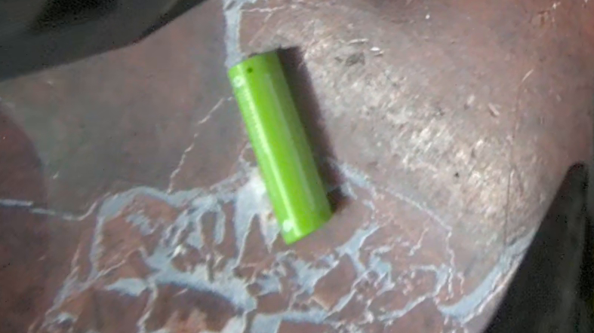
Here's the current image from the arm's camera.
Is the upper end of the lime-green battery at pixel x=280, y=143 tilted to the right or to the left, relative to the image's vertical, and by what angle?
left by 19 deg

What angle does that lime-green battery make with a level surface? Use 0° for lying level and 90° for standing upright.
1 deg

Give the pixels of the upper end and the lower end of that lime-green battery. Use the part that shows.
x=250, y=57 and x=311, y=232

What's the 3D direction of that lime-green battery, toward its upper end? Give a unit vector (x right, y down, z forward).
(-0.40, -0.91, -0.03)

